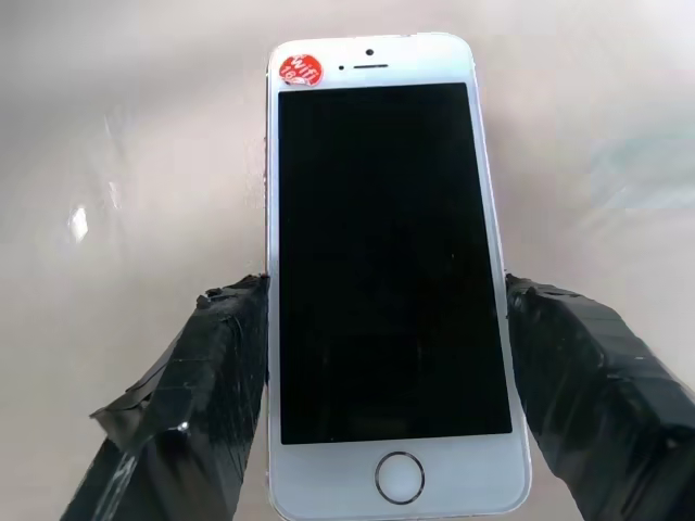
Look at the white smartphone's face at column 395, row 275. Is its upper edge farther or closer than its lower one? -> Farther
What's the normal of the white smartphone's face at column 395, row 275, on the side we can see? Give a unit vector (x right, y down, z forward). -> [-0.03, -0.29, -0.96]
